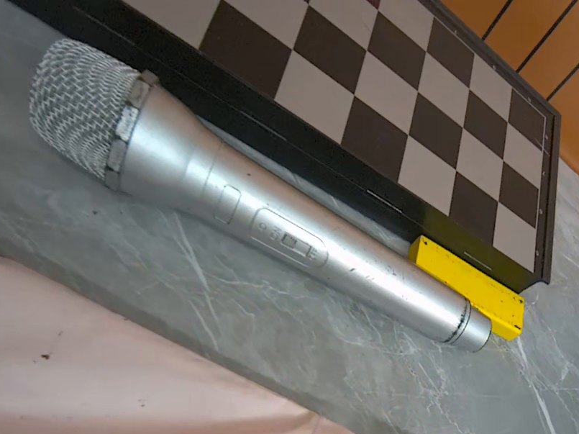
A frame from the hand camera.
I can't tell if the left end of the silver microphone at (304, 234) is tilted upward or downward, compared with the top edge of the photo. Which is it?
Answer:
upward
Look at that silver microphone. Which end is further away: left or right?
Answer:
the right end
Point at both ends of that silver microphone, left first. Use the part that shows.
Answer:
(34, 78) and (486, 340)
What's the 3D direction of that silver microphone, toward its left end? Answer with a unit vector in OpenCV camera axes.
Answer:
[-0.88, -0.44, -0.16]
